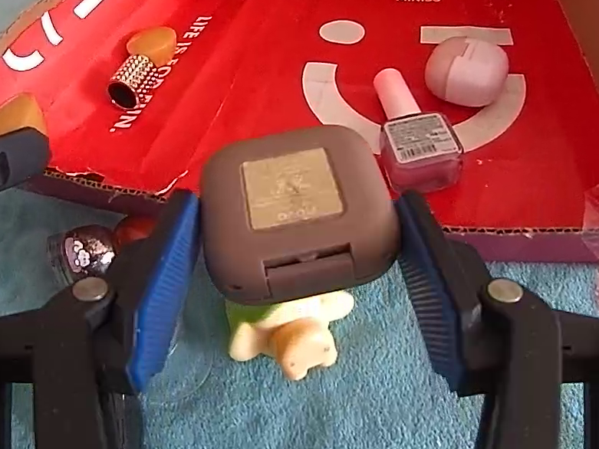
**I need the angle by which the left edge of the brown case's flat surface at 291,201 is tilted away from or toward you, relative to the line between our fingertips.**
away by 7°

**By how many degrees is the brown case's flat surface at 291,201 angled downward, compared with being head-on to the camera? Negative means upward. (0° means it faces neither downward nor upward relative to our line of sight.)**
-33

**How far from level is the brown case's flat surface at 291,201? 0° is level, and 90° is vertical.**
5°

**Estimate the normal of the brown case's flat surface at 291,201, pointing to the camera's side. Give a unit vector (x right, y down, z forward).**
x=-0.11, y=-0.51, z=-0.86

